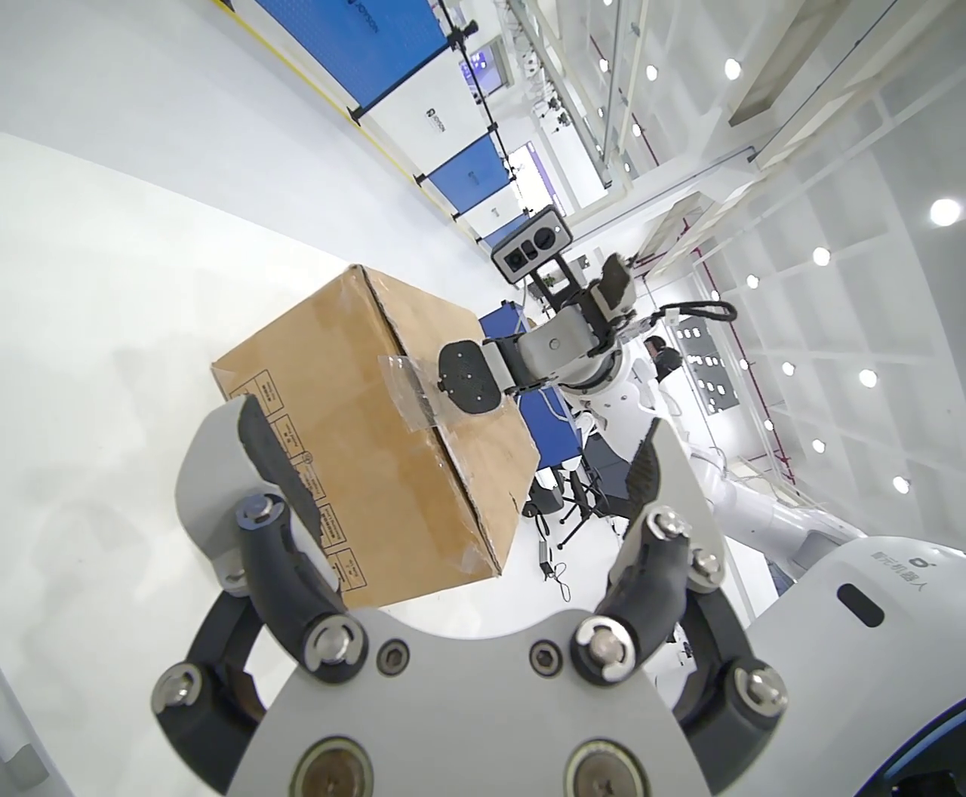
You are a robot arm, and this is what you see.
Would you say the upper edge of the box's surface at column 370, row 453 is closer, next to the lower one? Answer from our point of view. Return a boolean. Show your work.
Normal (right, down, forward): [-0.23, 0.09, -0.97]
Result: True
